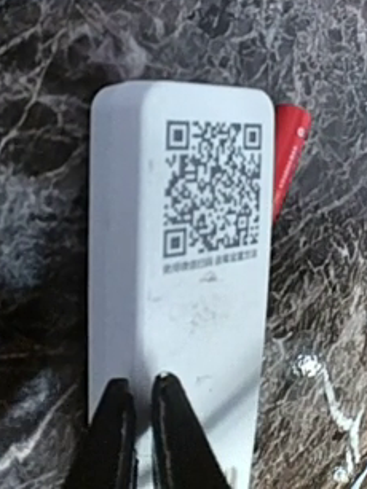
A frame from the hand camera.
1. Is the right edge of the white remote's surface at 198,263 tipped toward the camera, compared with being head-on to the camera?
No
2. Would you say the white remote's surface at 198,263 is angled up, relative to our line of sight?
No
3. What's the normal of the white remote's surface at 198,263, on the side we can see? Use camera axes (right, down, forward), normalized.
[0.63, 0.18, -0.75]
